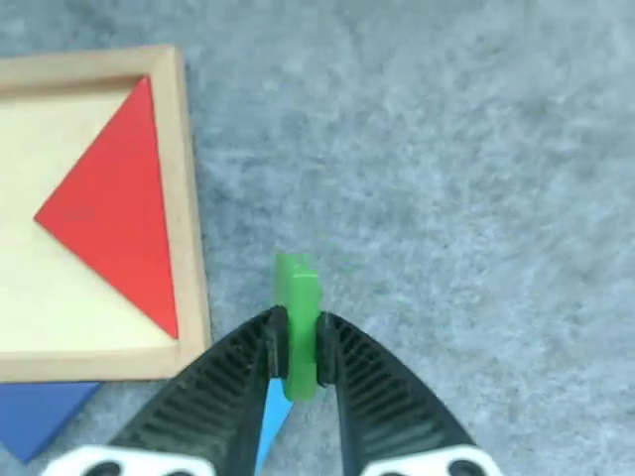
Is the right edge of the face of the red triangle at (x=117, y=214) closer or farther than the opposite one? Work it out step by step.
Normal (right, down, forward): [-0.08, 0.12, -0.99]
Result: closer
